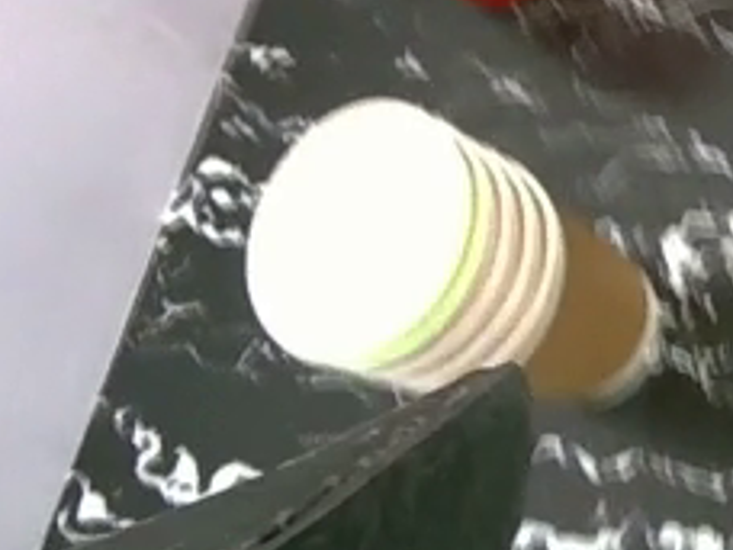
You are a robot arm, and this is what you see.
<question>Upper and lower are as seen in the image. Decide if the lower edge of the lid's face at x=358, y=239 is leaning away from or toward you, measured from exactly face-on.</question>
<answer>toward me</answer>
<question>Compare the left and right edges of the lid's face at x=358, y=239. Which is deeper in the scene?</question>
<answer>the left edge</answer>
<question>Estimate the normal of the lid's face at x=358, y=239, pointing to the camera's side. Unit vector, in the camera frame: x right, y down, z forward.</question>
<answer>x=-0.66, y=-0.25, z=-0.71</answer>
